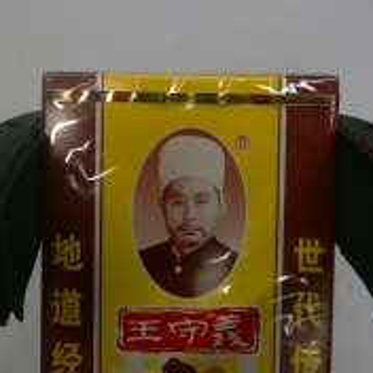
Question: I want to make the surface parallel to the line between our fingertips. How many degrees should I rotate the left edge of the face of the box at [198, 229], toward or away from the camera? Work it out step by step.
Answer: Normal (right, down, forward): (0.11, 0.12, -0.99)
Line between the fingertips: (1.00, -0.01, 0.10)
Result: 0°.

